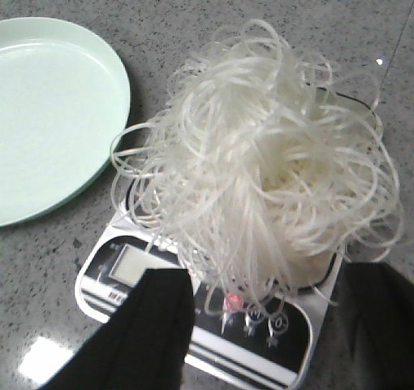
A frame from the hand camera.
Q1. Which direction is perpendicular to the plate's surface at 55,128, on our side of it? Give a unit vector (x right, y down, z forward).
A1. [-0.14, -0.41, -0.90]

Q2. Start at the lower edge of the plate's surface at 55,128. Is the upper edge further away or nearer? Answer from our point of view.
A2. further away

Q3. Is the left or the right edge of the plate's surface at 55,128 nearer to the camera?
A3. the right edge

